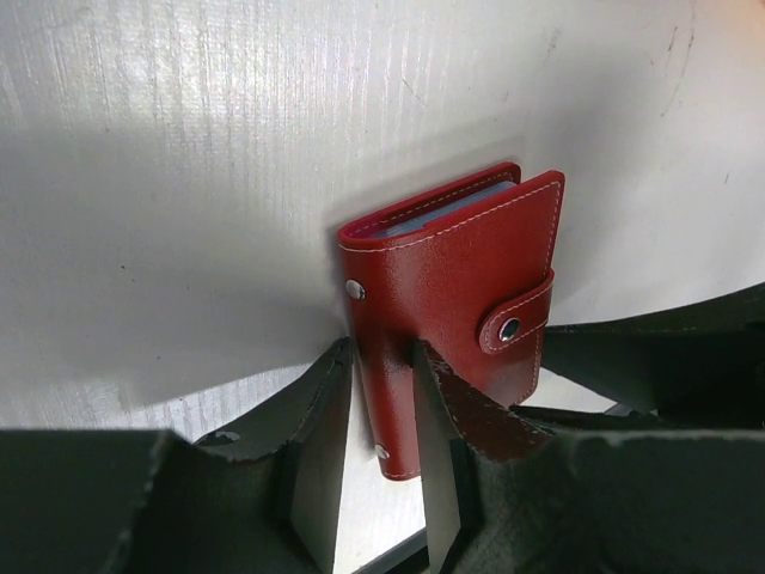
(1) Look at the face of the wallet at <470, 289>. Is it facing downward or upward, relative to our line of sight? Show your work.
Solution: Normal (right, down, forward): x=0.55, y=0.43, z=-0.72
Result: Down
